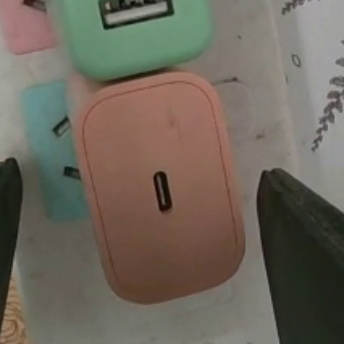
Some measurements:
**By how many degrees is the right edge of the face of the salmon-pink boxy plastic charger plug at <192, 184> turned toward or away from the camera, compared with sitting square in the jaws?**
away by 10°

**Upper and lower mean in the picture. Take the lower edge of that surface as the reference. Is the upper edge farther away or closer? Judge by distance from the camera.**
closer

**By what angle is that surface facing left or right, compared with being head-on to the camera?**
right by 15°

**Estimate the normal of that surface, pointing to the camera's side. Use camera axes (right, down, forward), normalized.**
[0.21, 0.28, -0.94]

